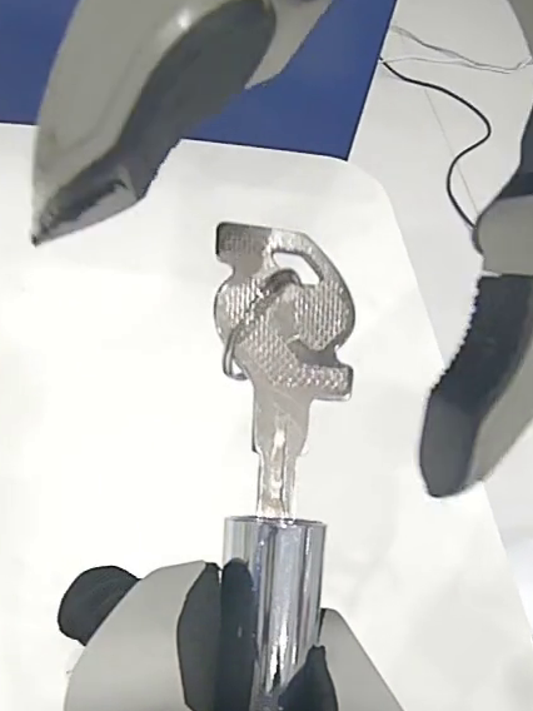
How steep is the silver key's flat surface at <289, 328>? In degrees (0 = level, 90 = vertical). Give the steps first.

Normal (right, down, forward): (0.02, -0.22, -0.97)
Up: (0.19, -0.71, -0.68)
Result: 34°.

